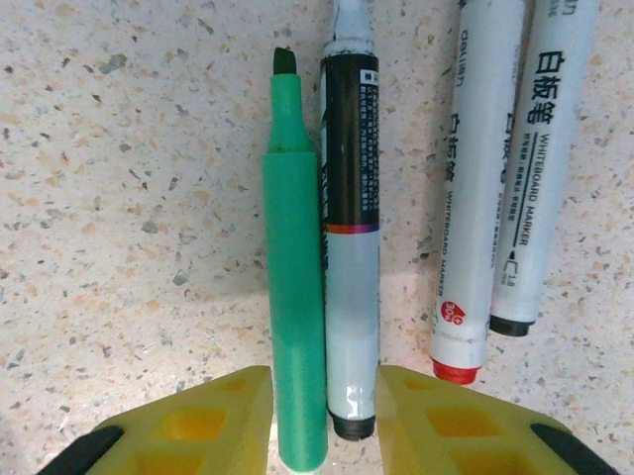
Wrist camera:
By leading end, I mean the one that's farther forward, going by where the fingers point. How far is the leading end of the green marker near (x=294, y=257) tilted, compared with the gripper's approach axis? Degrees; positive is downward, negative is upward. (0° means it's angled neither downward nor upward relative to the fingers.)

-73

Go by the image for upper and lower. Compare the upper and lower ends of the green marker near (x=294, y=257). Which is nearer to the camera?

The upper end

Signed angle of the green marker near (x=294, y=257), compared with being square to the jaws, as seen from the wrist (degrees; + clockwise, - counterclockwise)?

-2

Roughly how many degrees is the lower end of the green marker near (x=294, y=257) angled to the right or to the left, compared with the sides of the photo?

To the right by 3°

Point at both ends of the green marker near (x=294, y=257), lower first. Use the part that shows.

(x=307, y=474) and (x=282, y=47)

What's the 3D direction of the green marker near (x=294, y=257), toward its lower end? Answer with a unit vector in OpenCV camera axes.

x=0.05, y=0.99, z=0.15

